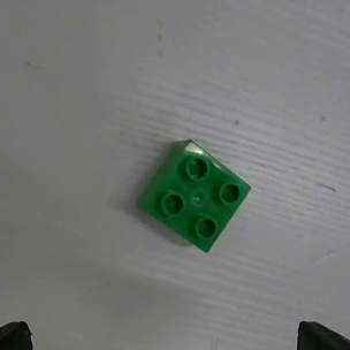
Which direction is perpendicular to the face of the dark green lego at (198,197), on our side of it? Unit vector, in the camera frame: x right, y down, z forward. [0.24, 0.03, -0.97]
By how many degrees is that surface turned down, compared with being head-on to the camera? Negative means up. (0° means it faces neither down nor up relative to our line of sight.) 5
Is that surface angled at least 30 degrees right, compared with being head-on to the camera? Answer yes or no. No
